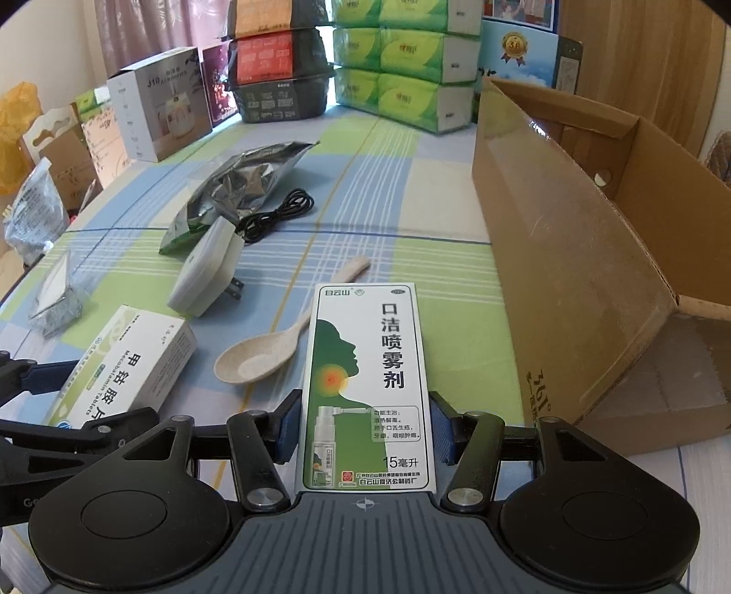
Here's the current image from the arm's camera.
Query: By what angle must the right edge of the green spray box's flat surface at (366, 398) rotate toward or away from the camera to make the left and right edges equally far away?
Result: Turn it 1° away from the camera
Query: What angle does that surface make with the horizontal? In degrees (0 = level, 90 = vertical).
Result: 1°
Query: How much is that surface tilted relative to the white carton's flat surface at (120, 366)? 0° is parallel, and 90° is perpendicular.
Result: 2°
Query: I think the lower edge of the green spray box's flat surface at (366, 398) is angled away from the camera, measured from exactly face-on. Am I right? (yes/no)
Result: No
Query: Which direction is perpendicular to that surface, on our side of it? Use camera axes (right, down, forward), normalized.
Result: (-0.01, -0.69, -0.72)
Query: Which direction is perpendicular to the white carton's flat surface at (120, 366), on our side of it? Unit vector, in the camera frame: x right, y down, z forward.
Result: (0.00, -0.72, -0.69)
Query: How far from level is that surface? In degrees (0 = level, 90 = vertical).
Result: 3°
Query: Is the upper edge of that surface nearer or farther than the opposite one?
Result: Farther
